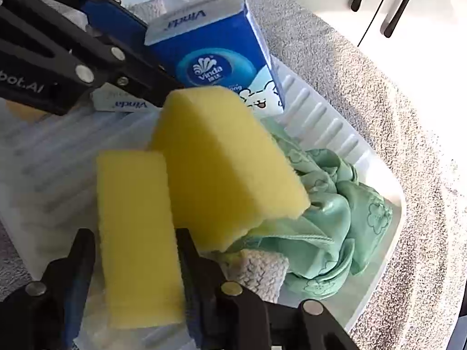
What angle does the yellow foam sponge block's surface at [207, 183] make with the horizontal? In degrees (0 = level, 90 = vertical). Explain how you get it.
Normal (right, down, forward): [-0.51, 0.19, -0.84]
Up: [0.31, -0.45, -0.84]
Result: 63 degrees

